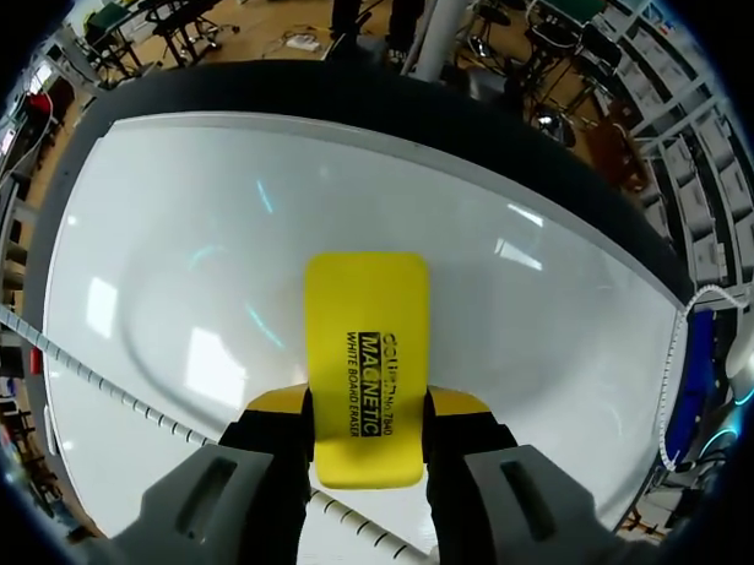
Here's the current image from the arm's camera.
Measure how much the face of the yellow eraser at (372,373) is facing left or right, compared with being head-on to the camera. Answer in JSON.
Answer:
{"direction": "right", "degrees": 2}
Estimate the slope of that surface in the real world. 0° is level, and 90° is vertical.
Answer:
4°
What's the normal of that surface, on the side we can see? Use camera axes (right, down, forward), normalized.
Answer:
(0.05, -0.08, -1.00)
